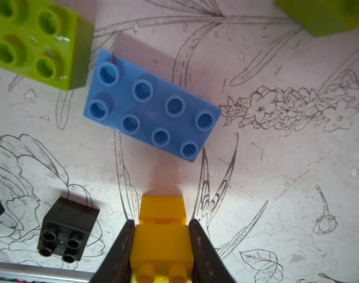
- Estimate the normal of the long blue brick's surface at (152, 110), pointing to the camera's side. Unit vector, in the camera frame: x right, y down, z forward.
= x=0.07, y=0.41, z=-0.91
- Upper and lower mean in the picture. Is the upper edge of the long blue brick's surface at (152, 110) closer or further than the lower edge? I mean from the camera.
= Closer
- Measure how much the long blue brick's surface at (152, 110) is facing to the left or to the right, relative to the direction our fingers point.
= To the left by 1°
